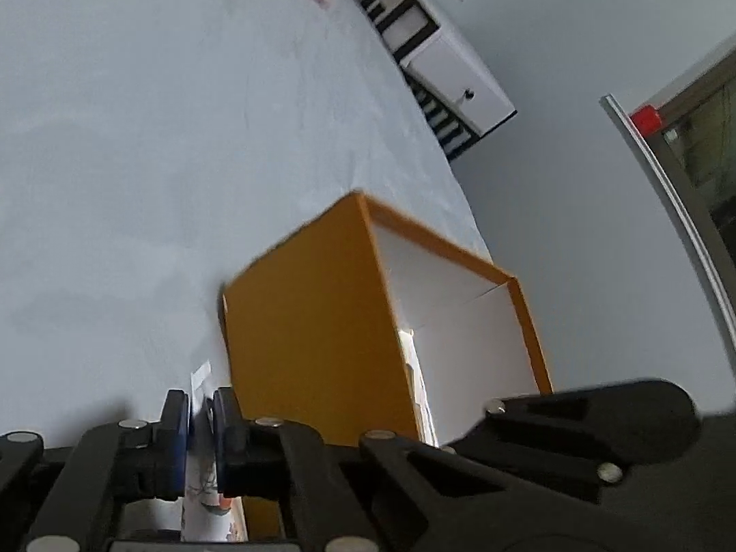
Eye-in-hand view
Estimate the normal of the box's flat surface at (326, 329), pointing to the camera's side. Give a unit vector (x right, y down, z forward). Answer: (-0.61, -0.22, -0.76)
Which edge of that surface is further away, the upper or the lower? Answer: Upper
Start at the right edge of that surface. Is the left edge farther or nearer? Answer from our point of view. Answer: Farther
